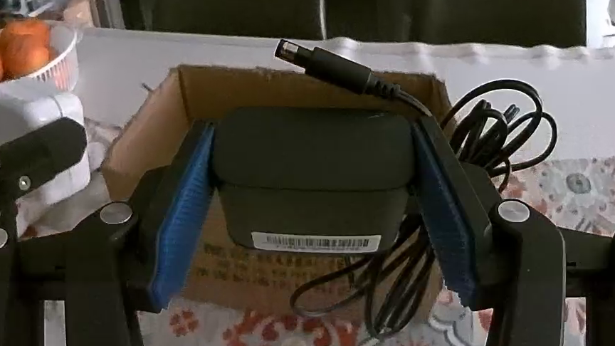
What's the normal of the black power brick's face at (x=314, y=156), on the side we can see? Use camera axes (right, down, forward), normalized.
[-0.01, -0.42, -0.91]

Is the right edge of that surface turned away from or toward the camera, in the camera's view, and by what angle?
1 degree away

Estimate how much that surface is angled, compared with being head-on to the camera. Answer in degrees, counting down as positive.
-27

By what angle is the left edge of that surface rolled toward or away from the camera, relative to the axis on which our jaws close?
0 degrees

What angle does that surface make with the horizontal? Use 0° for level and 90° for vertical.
22 degrees

